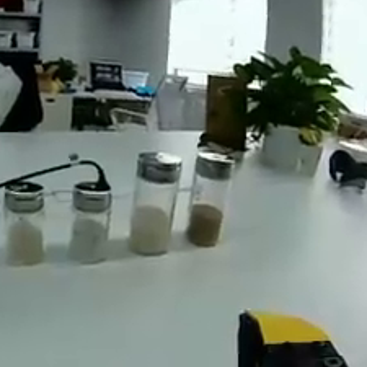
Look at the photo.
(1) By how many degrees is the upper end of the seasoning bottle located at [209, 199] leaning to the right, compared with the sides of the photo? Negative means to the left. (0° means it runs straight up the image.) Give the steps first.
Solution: Ends: upper [215, 152]; lower [201, 246]
Result: 9
